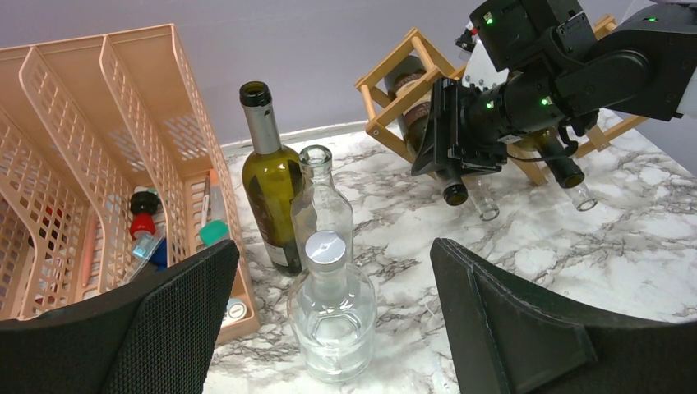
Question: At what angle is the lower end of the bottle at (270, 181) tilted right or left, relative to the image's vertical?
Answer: 7 deg right.

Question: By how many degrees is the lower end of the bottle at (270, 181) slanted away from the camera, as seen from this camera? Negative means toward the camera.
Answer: 41

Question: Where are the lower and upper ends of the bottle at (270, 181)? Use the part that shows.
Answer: (282, 277) and (258, 81)

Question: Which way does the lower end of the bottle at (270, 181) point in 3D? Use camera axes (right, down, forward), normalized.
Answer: [-0.05, 0.76, 0.65]

